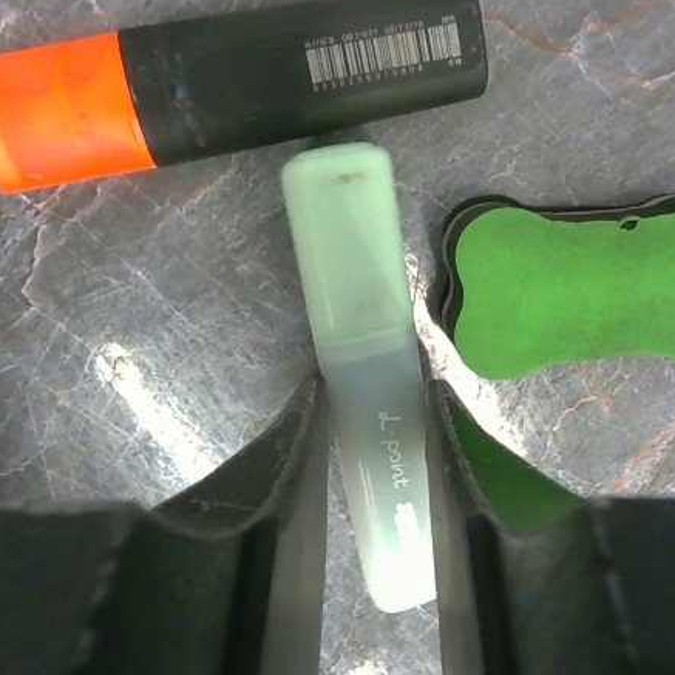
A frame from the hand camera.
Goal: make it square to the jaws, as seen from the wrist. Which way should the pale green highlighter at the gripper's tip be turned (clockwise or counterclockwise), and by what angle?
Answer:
turn it clockwise by 8°
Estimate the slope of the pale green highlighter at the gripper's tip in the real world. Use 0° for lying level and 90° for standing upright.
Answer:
2°
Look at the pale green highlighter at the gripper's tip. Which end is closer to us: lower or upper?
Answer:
upper
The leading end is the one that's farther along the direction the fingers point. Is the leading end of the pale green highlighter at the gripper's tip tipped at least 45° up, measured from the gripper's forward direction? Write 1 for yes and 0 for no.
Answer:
1
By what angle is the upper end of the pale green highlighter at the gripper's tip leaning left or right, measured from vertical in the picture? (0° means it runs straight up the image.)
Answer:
left by 8°
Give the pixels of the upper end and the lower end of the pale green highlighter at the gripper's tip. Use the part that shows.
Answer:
<338, 145> and <405, 610>
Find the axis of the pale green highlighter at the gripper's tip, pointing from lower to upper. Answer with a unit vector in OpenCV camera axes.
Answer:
(-0.15, -0.93, -0.33)
